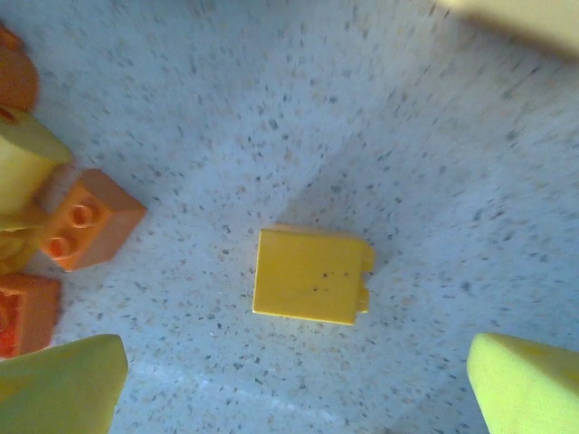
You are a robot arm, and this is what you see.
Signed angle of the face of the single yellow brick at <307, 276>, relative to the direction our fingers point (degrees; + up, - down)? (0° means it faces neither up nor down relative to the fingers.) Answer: 25
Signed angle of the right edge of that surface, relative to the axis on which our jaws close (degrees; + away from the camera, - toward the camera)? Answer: -5
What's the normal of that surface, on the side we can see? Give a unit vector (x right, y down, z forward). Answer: x=-0.10, y=0.01, z=-0.99
